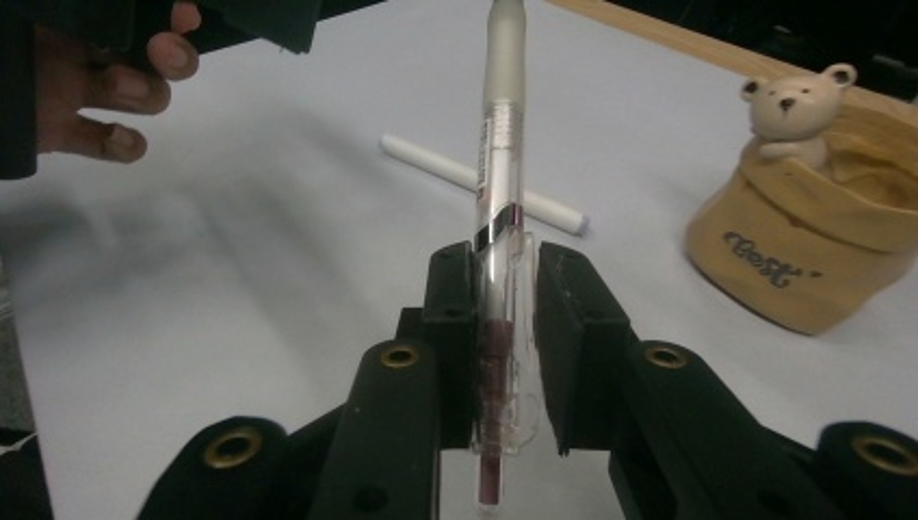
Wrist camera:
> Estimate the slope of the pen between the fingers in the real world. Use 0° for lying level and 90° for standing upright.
23 deg
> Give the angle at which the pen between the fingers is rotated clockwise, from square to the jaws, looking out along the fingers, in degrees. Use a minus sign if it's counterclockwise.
3
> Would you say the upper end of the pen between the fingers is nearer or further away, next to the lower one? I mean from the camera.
Further away
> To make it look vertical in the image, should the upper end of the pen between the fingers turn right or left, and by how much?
Turn it 1 deg left
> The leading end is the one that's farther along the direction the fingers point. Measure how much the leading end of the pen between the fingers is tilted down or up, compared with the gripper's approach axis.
54 deg up
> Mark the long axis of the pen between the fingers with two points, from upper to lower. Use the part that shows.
column 504, row 0 and column 492, row 515
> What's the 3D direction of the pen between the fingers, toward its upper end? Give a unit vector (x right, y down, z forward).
[0.05, -0.95, 0.32]
